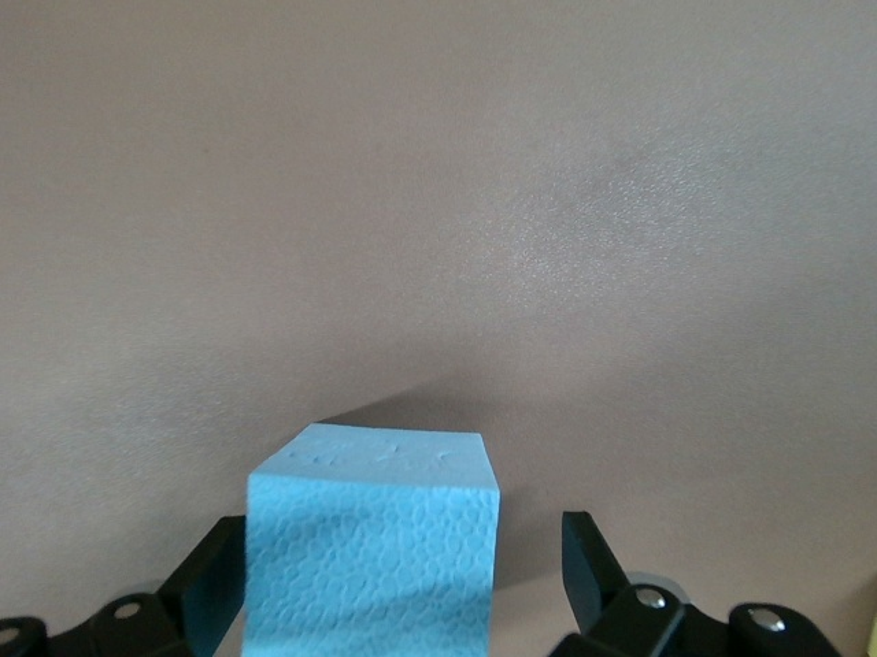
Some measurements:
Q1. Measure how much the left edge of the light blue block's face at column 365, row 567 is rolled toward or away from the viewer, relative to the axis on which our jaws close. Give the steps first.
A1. Normal (right, down, forward): x=0.00, y=-0.04, z=-1.00
Line between the fingertips: x=1.00, y=-0.01, z=0.00
Result: 0 degrees

